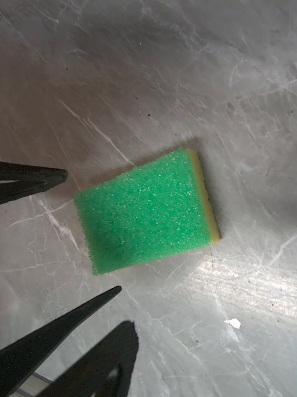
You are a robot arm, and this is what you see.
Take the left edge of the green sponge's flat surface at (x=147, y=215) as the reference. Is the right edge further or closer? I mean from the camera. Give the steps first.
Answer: Normal (right, down, forward): [-0.65, 0.07, -0.76]
Result: Closer.
